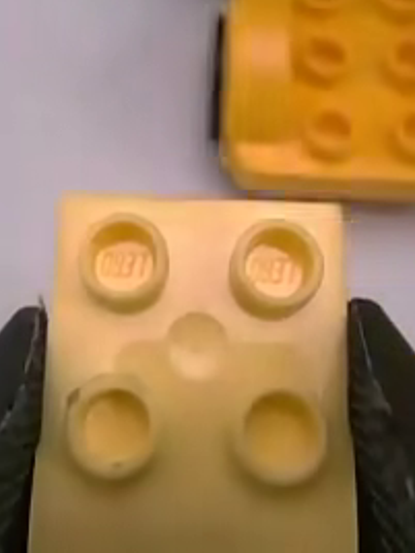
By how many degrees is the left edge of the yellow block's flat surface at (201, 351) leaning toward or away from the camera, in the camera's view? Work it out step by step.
Normal (right, down, forward): x=0.04, y=-0.14, z=-0.99
Result: Toward the camera by 2°
